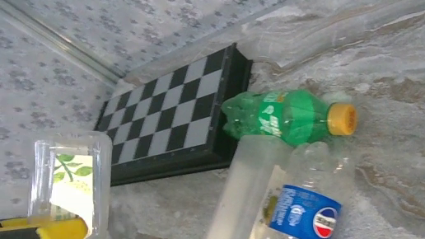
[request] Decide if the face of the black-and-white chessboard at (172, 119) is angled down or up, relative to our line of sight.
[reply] up
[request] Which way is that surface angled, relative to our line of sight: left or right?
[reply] left
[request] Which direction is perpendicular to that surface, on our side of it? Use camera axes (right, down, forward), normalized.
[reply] [-0.67, -0.48, -0.57]
